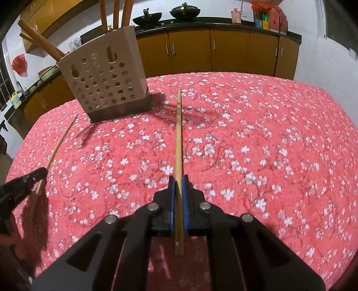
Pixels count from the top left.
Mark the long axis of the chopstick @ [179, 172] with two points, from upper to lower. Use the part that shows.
[178, 87] and [179, 255]

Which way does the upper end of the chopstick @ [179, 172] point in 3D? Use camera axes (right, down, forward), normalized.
x=0.00, y=-0.75, z=0.66

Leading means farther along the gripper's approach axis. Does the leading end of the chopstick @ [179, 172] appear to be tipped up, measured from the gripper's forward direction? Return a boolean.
true

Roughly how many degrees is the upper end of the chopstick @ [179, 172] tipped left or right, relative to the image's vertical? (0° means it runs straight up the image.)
0 degrees

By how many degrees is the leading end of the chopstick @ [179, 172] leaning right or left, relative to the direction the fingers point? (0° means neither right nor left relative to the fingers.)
0 degrees

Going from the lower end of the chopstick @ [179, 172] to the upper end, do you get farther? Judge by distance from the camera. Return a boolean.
true

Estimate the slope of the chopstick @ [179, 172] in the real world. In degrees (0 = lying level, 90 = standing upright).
2 degrees

